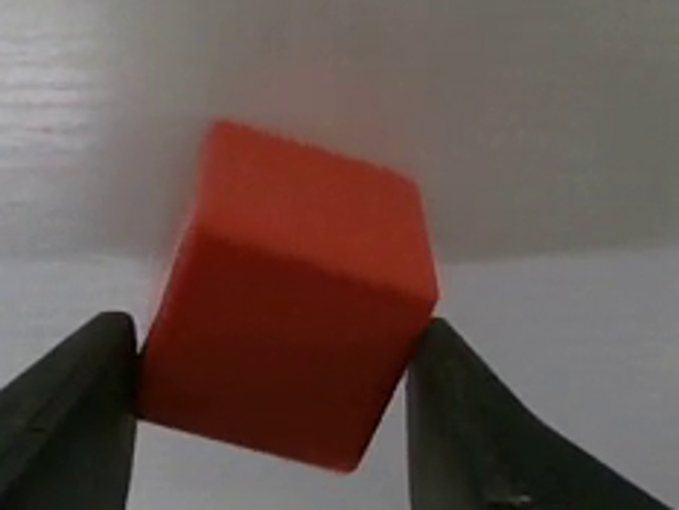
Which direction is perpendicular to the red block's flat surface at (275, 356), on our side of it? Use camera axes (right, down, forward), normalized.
(-0.01, 0.49, -0.87)
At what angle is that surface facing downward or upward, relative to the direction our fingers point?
23° upward
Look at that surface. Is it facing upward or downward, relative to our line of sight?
downward
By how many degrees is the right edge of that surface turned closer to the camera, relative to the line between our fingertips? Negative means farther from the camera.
1
